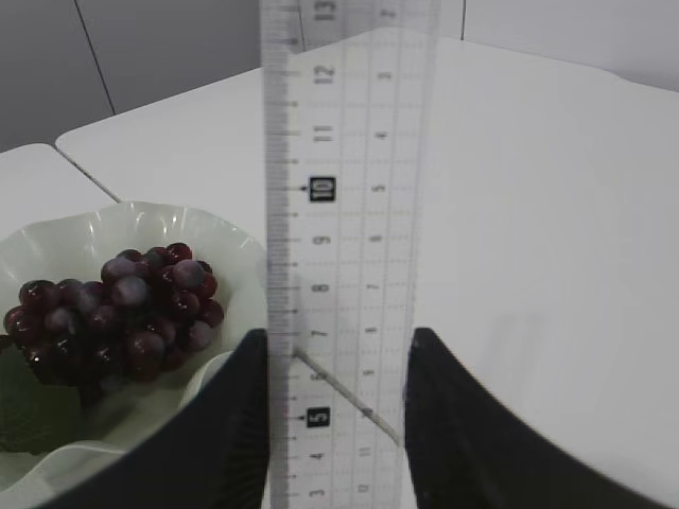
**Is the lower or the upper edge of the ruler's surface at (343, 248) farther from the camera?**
Lower

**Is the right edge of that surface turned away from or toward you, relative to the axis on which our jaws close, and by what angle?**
6 degrees away

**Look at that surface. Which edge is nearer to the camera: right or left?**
Left

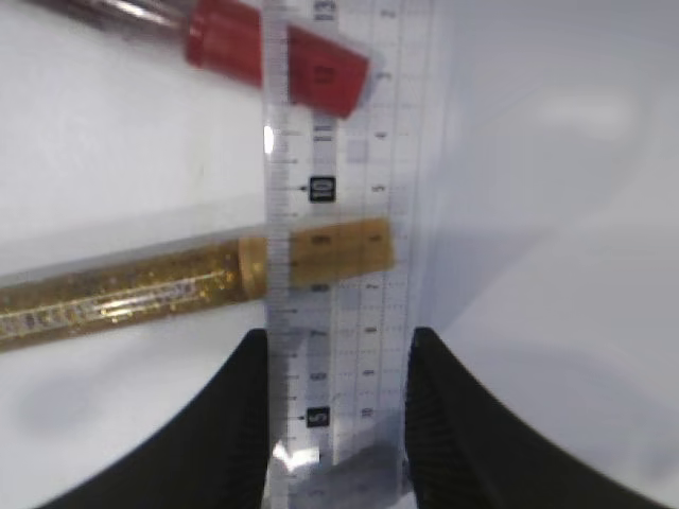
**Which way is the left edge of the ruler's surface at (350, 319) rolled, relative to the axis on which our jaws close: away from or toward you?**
Toward

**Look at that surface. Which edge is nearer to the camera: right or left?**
Left

